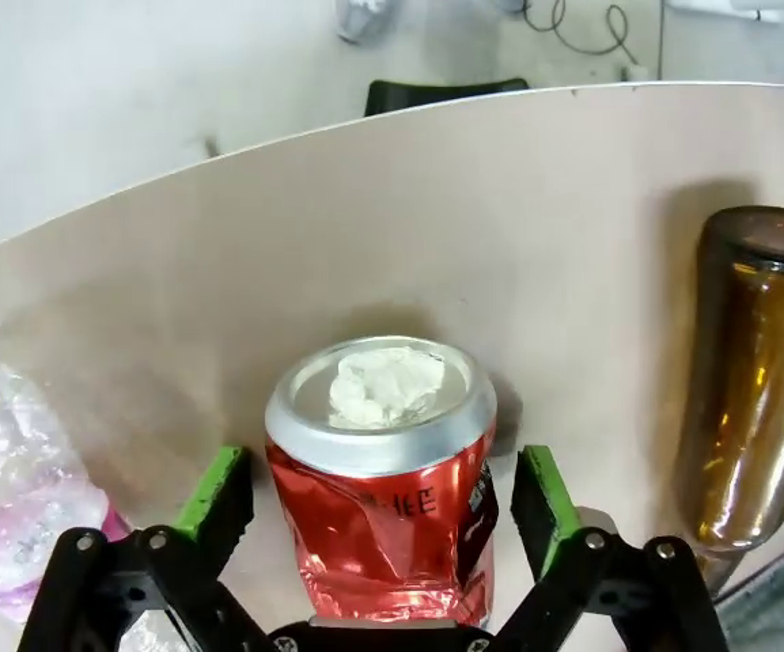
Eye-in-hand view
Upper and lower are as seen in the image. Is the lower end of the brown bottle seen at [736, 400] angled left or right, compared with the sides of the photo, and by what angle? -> 4° left.
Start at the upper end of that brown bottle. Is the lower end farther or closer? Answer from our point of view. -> Farther.
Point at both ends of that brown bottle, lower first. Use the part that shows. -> [705, 590] and [729, 207]
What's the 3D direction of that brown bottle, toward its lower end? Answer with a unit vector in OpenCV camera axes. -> x=0.26, y=0.92, z=0.29
